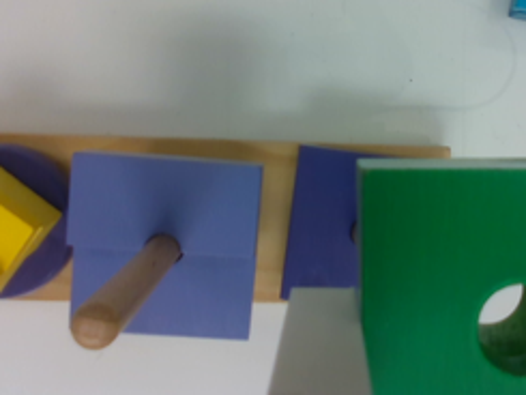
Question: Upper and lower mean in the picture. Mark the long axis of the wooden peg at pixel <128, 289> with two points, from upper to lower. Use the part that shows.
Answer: <175, 239> and <79, 343>

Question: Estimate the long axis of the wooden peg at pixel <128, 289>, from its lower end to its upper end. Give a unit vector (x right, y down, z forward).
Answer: x=0.07, y=-0.16, z=0.98

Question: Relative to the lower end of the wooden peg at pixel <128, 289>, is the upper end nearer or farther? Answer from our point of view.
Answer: Farther.

